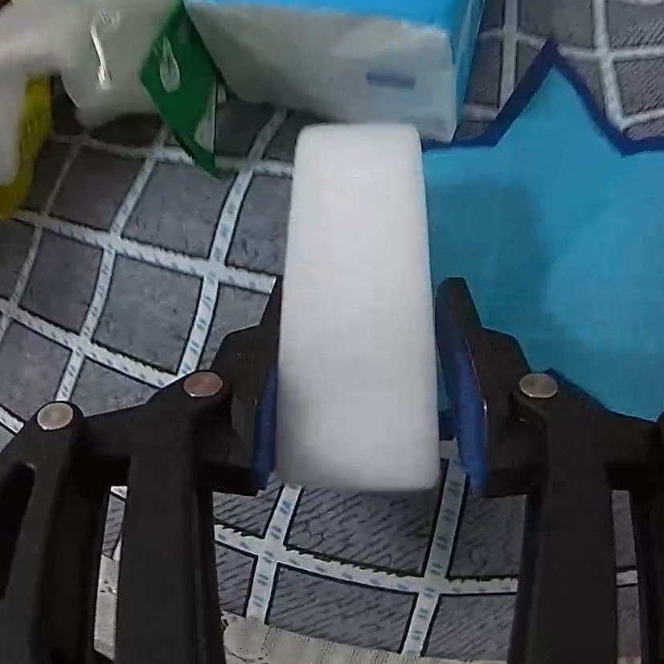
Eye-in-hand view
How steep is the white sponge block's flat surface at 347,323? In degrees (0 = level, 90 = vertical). 5 degrees.
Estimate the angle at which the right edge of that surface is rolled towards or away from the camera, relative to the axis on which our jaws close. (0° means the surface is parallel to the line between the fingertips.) 3 degrees towards.
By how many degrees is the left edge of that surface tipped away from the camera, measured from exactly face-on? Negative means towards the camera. 5
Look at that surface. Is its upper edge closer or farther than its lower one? Farther.
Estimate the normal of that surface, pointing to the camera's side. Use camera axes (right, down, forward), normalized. (-0.11, -0.28, -0.95)
